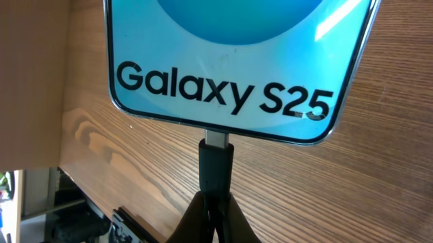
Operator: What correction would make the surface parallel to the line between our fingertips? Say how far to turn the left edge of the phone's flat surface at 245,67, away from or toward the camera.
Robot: Turn it 9 deg toward the camera
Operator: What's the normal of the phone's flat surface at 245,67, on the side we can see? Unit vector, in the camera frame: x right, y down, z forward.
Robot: (-0.16, 0.31, -0.94)
